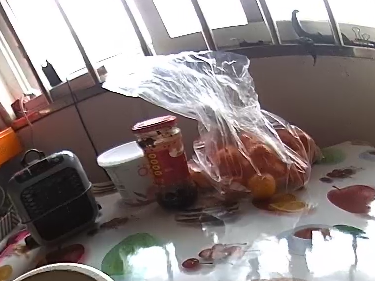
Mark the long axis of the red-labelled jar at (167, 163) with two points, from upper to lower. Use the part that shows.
(154, 117) and (179, 209)
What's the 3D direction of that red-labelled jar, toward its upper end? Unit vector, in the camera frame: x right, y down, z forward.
x=-0.20, y=-0.96, z=-0.22
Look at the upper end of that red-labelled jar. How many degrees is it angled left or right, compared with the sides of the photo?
15 degrees left.
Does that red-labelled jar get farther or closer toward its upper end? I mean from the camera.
Closer.
